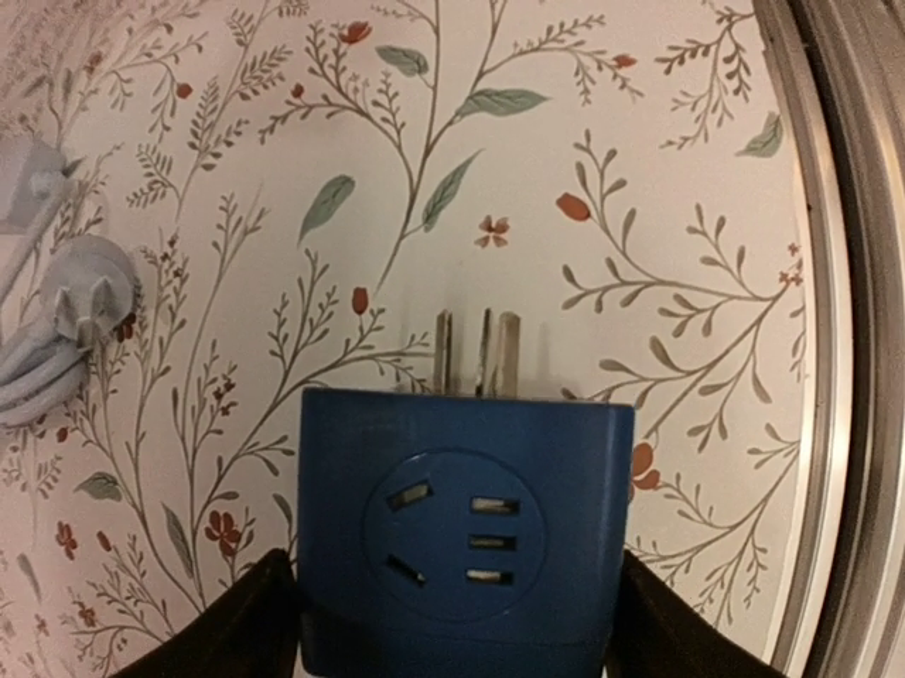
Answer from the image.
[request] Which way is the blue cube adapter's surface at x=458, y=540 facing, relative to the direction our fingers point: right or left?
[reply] left
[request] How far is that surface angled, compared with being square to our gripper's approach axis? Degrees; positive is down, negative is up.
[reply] -32
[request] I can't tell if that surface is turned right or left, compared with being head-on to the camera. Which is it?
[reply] left
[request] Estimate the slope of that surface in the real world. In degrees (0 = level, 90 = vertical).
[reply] 0°
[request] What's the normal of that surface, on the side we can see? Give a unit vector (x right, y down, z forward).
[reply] x=-0.15, y=-0.11, z=-0.98
